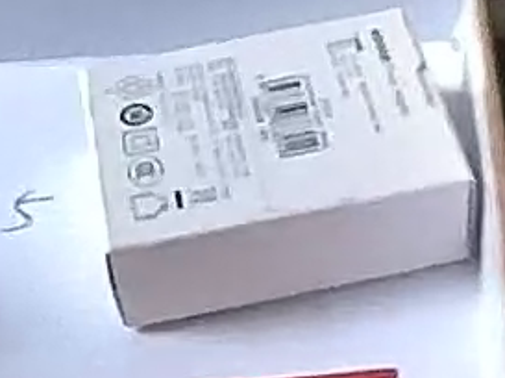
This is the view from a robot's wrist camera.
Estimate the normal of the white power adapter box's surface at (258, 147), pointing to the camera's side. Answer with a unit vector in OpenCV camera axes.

(-0.09, -0.68, -0.73)

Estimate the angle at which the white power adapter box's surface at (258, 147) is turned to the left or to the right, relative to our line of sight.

7 degrees to the left

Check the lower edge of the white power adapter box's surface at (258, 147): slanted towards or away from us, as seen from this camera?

Towards us

